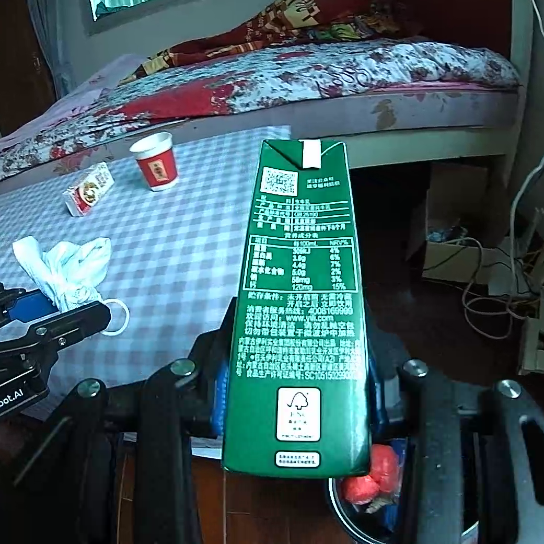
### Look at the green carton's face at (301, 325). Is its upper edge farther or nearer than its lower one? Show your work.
Normal (right, down, forward): (-0.06, -0.51, -0.86)
Result: Farther.

